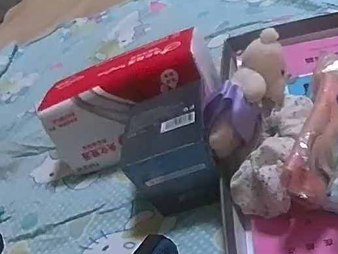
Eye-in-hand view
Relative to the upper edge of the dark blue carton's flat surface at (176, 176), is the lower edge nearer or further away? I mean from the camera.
further away
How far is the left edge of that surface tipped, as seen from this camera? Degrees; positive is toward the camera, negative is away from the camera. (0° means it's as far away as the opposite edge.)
-2
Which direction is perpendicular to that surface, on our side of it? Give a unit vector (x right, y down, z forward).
x=-0.05, y=0.66, z=-0.75
